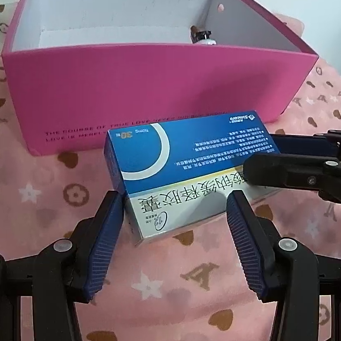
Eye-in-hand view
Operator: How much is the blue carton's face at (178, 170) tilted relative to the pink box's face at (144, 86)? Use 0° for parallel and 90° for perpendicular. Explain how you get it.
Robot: Normal (right, down, forward): x=0.26, y=-0.42, z=-0.87
Other normal: x=0.32, y=0.82, z=-0.46
Result: 82 degrees.
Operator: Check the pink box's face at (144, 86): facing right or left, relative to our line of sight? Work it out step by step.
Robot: Normal (right, down, forward): x=0.32, y=0.82, z=-0.46
Result: Right.
